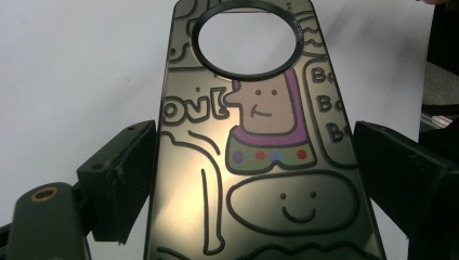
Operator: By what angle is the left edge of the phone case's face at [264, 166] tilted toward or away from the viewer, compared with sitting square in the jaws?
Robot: 1° toward the viewer
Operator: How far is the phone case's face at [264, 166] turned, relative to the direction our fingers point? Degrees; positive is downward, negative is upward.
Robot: -44
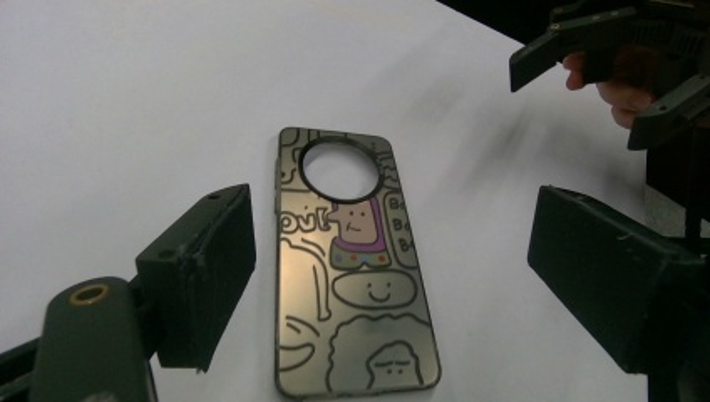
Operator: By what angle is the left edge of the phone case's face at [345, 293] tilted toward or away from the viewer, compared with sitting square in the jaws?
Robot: 14° toward the viewer
